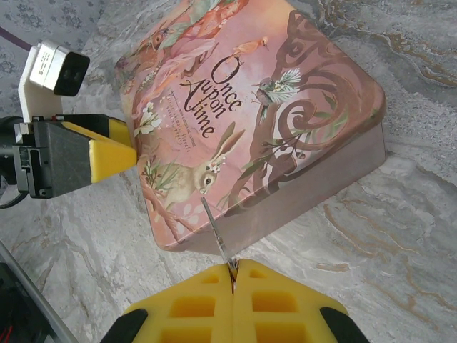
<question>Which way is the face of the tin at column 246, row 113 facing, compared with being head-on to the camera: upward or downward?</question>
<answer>upward</answer>
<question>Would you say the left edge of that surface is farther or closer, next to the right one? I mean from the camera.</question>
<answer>farther</answer>
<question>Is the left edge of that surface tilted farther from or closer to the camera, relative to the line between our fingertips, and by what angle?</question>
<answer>29° farther from the camera</answer>
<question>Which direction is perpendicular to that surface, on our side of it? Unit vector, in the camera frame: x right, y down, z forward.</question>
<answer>[-0.50, -0.33, -0.80]</answer>
